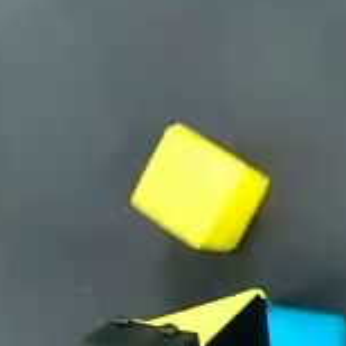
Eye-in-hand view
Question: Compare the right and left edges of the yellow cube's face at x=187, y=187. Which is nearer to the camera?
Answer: Right.

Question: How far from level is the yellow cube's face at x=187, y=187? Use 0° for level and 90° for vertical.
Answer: 0°.

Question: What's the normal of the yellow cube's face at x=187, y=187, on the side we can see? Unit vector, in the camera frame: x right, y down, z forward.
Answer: [-0.45, -0.17, -0.88]

